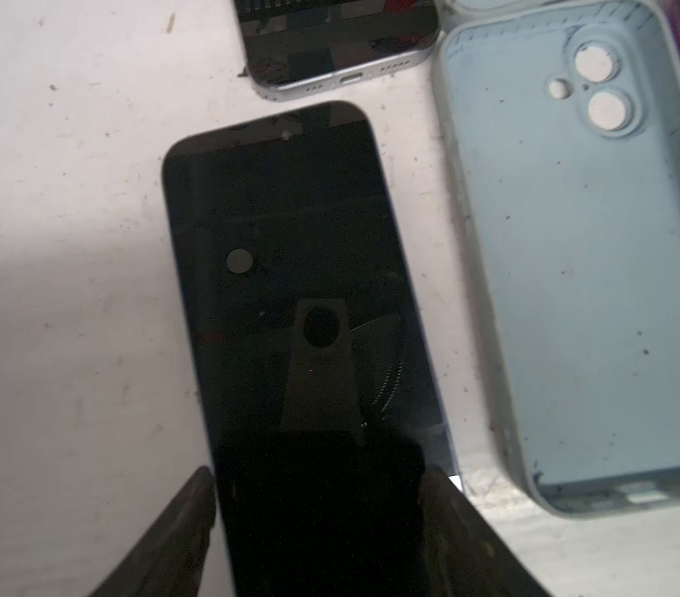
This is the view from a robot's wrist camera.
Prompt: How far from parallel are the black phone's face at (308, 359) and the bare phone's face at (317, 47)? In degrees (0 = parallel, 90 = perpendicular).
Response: 2°

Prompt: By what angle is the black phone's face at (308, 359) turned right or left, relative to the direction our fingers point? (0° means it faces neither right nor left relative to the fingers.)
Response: left by 5°

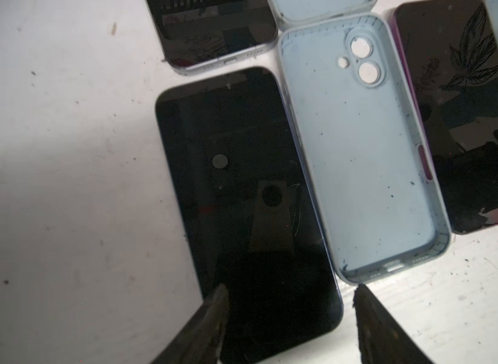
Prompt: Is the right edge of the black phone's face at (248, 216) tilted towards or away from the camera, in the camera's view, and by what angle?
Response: towards by 5°

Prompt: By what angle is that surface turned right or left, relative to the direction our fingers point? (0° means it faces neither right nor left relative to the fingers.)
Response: right by 7°

